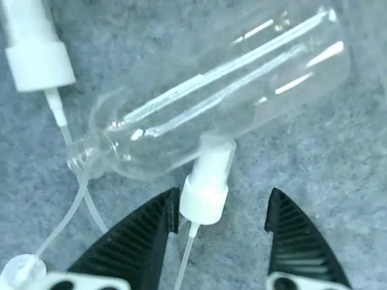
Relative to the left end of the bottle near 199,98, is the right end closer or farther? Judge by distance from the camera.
closer

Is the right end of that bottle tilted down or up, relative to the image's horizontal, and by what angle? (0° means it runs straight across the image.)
up by 27°

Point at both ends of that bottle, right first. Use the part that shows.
341,26 and 67,164

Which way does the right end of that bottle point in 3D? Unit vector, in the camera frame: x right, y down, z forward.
x=0.88, y=-0.41, z=-0.23

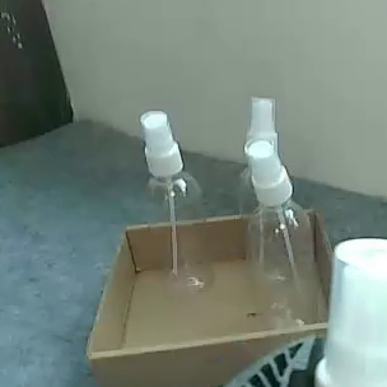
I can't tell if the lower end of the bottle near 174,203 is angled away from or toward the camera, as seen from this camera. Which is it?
away

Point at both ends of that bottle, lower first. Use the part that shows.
190,292 and 156,111

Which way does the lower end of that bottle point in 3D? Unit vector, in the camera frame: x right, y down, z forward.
x=0.10, y=0.75, z=0.65

